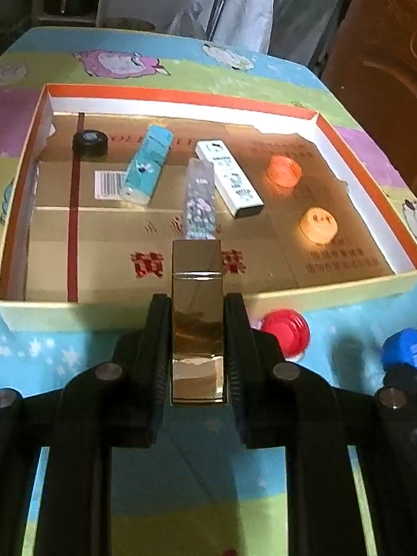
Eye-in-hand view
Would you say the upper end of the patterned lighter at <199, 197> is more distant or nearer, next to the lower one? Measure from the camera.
more distant
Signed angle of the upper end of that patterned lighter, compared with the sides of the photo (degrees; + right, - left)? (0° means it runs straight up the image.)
2
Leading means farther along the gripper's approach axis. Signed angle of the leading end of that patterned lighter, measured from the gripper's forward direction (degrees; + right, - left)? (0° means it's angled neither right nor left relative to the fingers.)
2
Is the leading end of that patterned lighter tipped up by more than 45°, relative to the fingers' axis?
no
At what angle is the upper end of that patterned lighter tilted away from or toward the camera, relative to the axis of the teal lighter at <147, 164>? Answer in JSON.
{"direction": "none", "degrees": 0}
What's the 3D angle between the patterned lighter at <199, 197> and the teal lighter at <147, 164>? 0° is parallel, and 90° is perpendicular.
7°
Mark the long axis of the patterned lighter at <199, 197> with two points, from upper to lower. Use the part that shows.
<201, 155> and <198, 239>
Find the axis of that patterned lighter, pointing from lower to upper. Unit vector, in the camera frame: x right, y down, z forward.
(0.01, -0.85, 0.53)
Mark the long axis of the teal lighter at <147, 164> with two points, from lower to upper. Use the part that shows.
<133, 202> and <163, 126>
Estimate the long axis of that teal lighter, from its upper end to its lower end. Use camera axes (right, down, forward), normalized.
(-0.13, 0.84, -0.53)
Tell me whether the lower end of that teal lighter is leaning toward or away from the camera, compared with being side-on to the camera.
toward
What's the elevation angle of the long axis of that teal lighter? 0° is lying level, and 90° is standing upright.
5°
